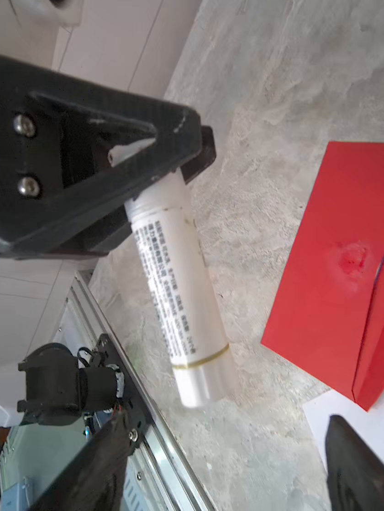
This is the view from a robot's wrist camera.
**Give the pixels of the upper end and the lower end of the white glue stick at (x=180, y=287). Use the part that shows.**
(x=151, y=176) and (x=210, y=403)

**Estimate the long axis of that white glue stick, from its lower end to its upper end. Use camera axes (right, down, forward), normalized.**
x=-0.27, y=-0.96, z=0.05

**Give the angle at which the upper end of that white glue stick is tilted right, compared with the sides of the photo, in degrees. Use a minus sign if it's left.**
-15

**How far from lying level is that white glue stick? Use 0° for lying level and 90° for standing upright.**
22 degrees

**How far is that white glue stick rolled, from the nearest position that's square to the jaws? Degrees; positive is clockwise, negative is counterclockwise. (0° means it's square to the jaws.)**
-18

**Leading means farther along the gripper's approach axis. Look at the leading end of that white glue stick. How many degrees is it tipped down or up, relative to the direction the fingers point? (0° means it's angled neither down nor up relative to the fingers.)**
up by 62 degrees

